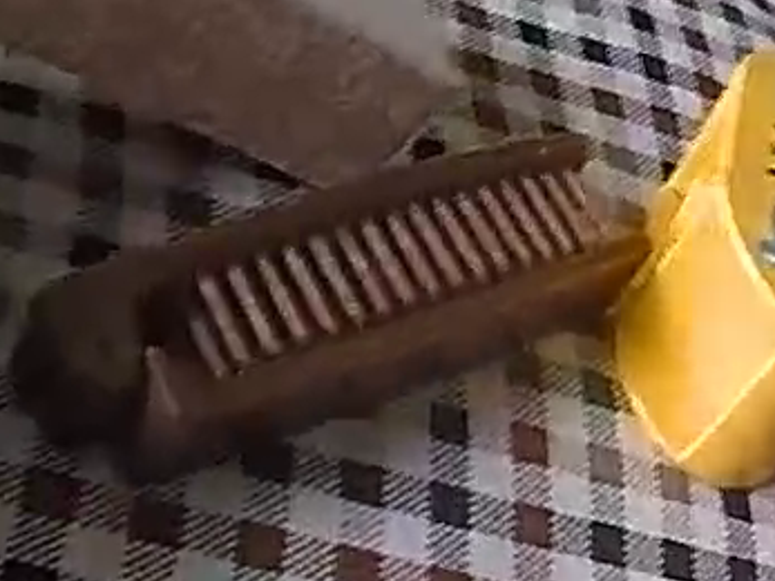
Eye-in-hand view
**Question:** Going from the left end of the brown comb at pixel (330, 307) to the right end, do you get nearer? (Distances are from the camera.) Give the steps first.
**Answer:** Ends: right (632, 194); left (17, 401)
Axis, left to right (right, down, forward): x=0.73, y=-0.21, z=0.65
Result: No

